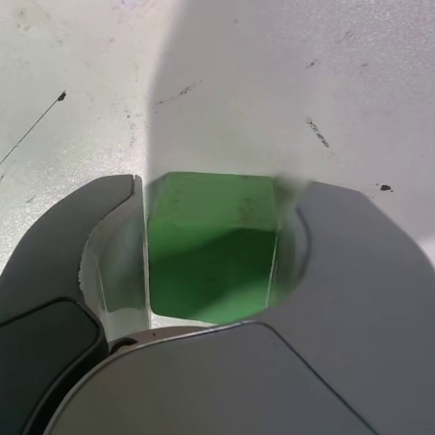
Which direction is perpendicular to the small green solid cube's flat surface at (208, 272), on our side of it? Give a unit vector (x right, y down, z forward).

(-0.05, 0.40, -0.92)

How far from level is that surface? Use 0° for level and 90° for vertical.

6 deg.

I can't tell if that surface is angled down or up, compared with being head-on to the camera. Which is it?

Down.

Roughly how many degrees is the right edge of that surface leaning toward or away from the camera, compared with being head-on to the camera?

5 deg toward the camera.

